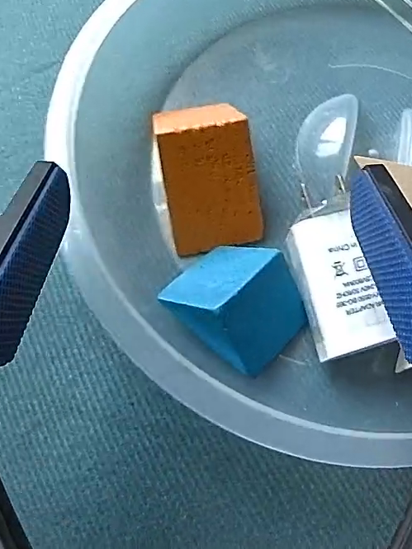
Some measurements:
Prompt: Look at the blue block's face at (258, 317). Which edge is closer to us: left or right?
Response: the left edge

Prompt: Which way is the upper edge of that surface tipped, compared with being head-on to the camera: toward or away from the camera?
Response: toward the camera

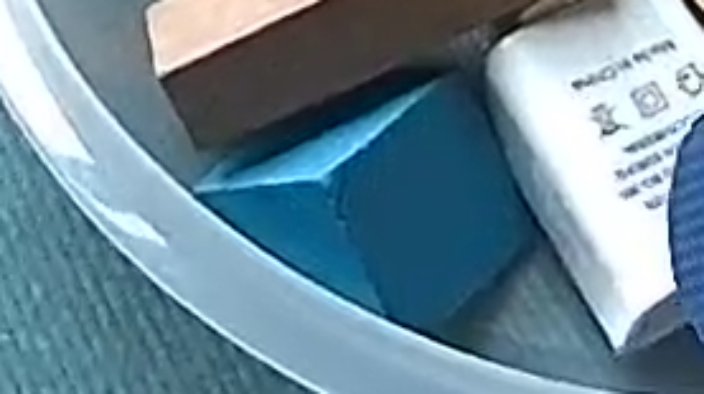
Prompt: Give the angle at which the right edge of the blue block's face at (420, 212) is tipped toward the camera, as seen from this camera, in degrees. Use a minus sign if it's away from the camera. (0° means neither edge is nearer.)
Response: -43

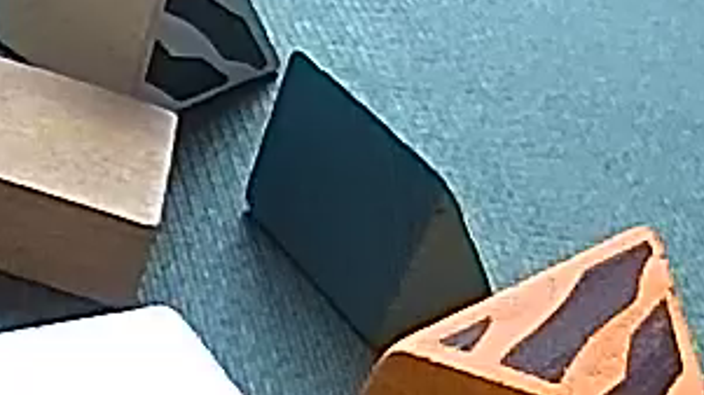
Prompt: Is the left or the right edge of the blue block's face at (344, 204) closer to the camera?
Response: the right edge

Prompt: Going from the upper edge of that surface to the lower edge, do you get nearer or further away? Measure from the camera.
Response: further away

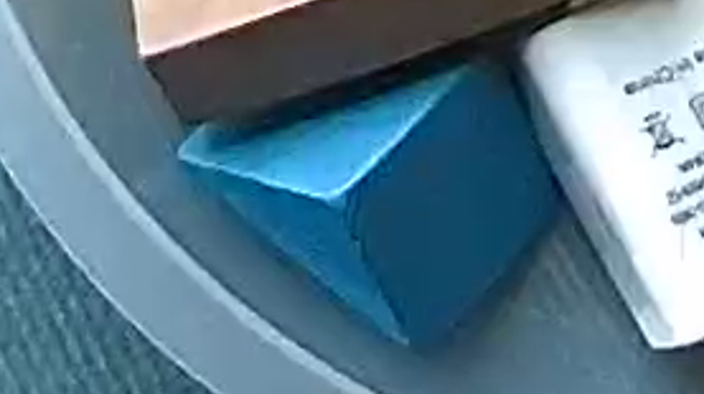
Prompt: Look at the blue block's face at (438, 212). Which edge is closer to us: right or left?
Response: the left edge

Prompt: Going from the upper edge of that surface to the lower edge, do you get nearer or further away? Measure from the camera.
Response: further away

